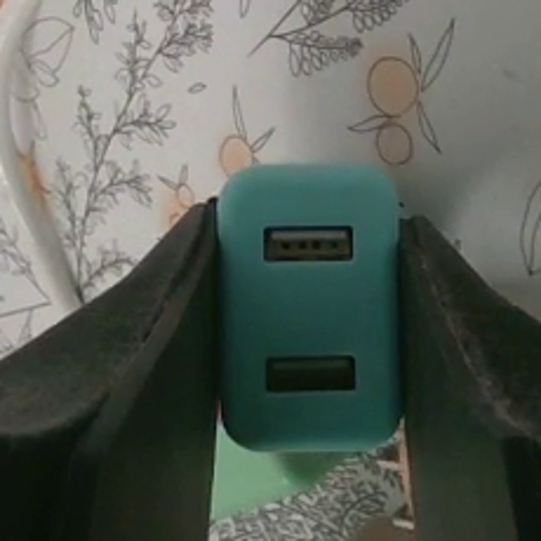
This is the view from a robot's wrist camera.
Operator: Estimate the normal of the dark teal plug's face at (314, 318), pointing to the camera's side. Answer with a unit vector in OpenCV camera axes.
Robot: [-0.04, 0.07, -1.00]
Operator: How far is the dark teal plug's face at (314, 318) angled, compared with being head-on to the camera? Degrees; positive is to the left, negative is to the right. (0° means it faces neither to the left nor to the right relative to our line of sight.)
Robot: 0
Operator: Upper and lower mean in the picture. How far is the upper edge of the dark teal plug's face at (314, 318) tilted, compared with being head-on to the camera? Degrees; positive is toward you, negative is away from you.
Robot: 7
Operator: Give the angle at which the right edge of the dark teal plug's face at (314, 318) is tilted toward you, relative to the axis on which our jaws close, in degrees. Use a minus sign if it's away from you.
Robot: -1
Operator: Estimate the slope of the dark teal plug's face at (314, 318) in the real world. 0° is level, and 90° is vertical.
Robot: 47 deg
